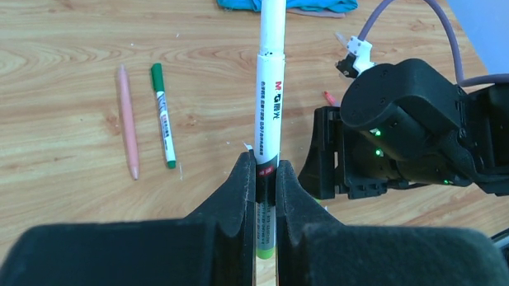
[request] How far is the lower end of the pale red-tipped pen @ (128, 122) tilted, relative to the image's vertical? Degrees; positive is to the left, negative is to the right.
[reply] -7
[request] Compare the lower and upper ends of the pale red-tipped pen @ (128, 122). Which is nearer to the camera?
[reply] lower
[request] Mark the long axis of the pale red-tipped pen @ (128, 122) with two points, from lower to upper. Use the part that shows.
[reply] (135, 179) and (121, 64)
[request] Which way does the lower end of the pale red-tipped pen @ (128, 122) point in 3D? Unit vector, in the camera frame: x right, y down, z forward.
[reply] [0.23, 0.94, -0.24]
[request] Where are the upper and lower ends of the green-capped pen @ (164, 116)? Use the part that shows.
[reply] (155, 63) and (173, 168)
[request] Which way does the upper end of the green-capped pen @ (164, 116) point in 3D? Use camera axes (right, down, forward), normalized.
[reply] [-0.25, -0.92, 0.29]
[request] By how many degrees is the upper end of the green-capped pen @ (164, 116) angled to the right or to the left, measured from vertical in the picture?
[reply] left by 10 degrees
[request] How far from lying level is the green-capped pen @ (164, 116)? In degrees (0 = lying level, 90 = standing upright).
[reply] 1 degree
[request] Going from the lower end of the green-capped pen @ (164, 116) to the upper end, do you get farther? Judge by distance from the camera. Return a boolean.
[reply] true
